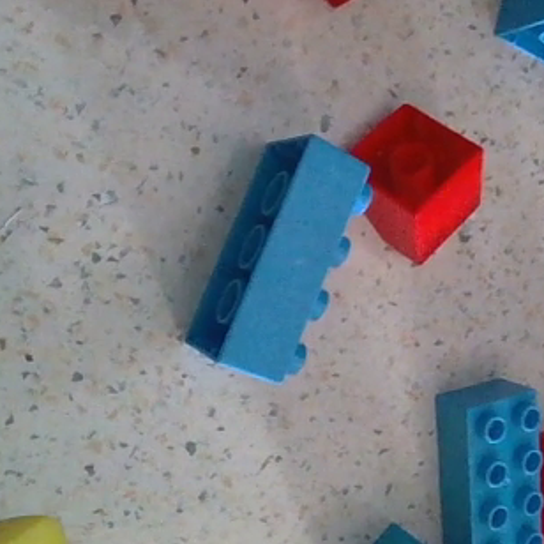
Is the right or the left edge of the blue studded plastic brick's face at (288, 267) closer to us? the left edge
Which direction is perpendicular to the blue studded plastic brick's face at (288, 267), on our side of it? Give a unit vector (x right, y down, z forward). [0.36, 0.08, -0.93]
